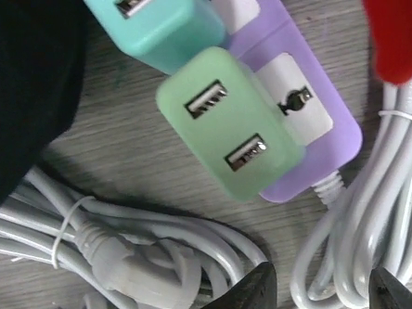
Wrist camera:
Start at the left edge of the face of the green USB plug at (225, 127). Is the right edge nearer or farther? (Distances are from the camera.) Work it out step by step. Normal (right, down, forward): x=-0.28, y=0.07, z=-0.96
Result: Nearer.
